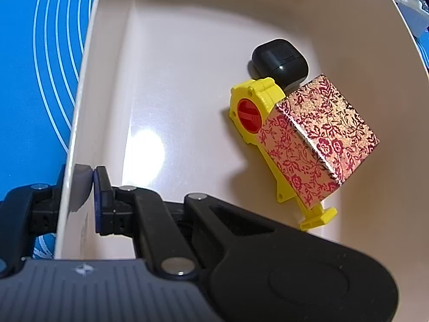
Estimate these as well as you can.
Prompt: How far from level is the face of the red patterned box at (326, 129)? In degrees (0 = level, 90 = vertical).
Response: 4 deg

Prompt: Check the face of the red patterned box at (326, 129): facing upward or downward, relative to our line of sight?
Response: upward

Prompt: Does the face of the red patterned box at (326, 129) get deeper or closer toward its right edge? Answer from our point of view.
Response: deeper

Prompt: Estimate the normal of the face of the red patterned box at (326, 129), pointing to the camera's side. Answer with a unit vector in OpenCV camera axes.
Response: x=0.27, y=-0.36, z=-0.89

